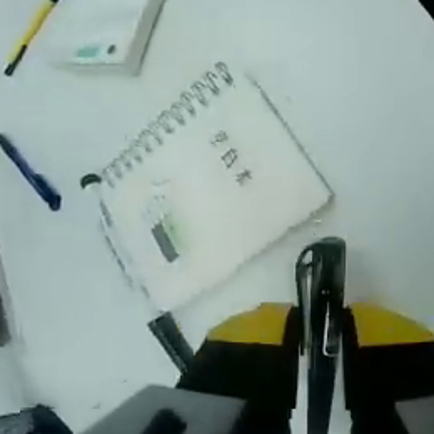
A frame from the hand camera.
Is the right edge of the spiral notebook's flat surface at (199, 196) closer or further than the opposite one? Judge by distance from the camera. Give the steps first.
Normal (right, down, forward): x=-0.45, y=0.01, z=-0.89
Result: closer
